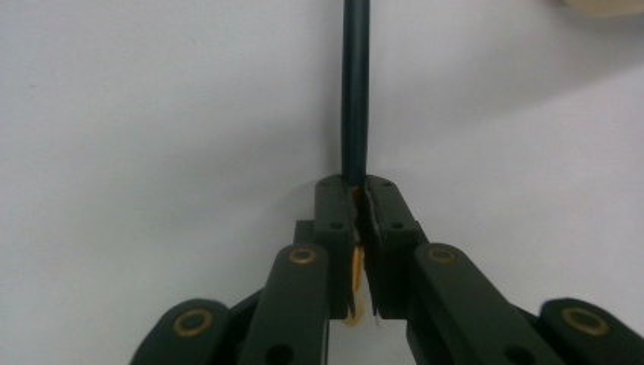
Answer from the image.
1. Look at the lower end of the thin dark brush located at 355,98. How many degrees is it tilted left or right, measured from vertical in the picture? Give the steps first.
Ends: lower 352,184; upper 358,0
Result: left by 2 degrees
